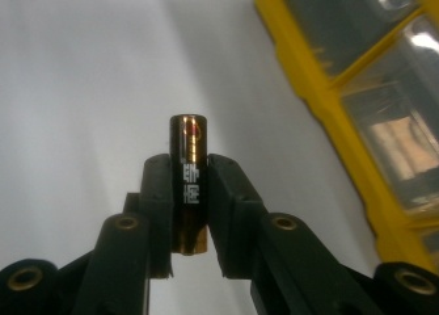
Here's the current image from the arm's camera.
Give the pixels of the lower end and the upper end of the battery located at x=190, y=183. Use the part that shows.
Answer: x=190, y=254 and x=190, y=114
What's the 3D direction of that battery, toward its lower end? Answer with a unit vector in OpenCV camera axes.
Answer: [-0.01, 0.99, 0.11]
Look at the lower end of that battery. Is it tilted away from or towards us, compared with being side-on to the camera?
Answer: Away
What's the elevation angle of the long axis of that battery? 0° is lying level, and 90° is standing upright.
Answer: 27 degrees
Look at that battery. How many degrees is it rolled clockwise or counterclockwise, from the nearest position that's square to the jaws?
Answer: CCW by 1 degree
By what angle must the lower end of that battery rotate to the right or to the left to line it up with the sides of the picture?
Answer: 0 degrees
